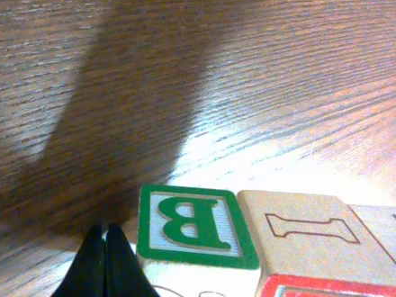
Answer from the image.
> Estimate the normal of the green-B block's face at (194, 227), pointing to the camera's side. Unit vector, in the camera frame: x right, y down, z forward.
[0.13, -0.87, -0.48]
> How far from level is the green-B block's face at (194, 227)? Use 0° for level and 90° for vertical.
88 deg.
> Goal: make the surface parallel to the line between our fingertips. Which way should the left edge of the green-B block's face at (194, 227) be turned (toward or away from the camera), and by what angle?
Turn it toward the camera by 1 deg.
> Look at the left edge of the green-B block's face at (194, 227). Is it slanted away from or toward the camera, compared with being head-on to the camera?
Toward the camera.
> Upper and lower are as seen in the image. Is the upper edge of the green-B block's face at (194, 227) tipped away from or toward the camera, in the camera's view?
Away from the camera.
